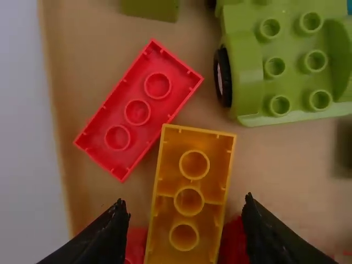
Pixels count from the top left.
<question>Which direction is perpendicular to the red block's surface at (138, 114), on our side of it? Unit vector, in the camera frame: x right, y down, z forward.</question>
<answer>(-0.11, 0.06, -0.99)</answer>
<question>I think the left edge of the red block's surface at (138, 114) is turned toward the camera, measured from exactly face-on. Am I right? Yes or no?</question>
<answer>No.</answer>
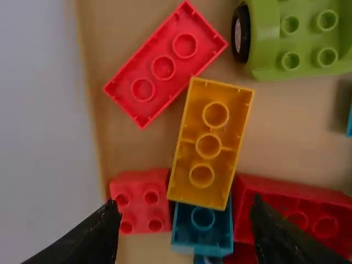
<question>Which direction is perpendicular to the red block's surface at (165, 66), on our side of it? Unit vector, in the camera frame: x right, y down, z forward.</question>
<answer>(-0.11, 0.17, -0.98)</answer>
